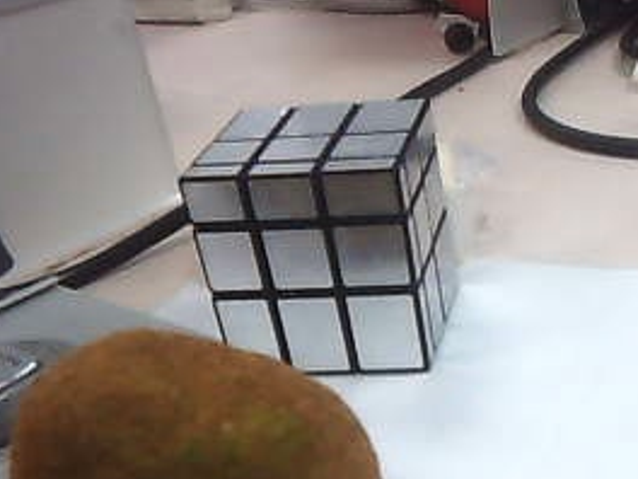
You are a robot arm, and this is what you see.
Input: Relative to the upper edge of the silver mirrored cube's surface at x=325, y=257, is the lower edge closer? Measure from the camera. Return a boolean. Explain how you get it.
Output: Normal (right, down, forward): x=-0.23, y=0.39, z=-0.89
Result: false
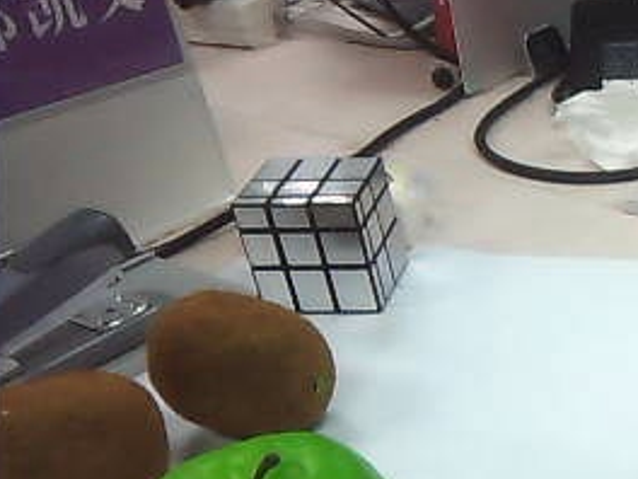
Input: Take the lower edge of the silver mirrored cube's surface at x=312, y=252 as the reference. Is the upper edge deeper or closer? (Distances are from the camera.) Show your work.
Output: Normal (right, down, forward): x=-0.29, y=0.42, z=-0.86
Result: closer
